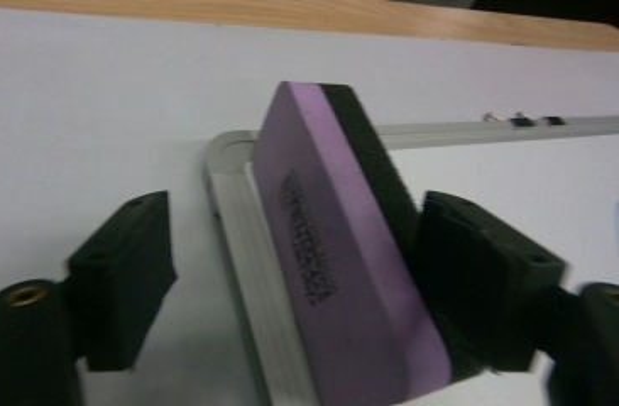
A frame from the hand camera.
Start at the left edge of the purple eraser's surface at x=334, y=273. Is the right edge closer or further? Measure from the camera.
closer
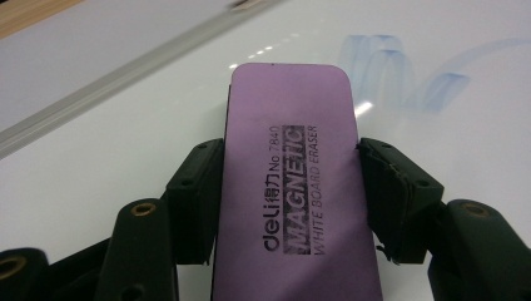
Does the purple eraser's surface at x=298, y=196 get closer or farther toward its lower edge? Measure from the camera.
closer
